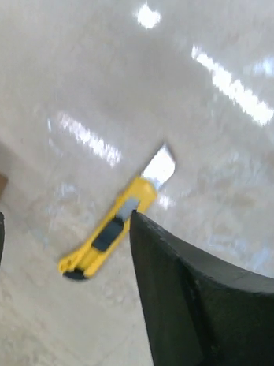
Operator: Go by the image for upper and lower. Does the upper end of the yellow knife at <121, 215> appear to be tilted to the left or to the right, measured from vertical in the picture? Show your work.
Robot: Ends: upper <173, 149>; lower <70, 281>
Result: right
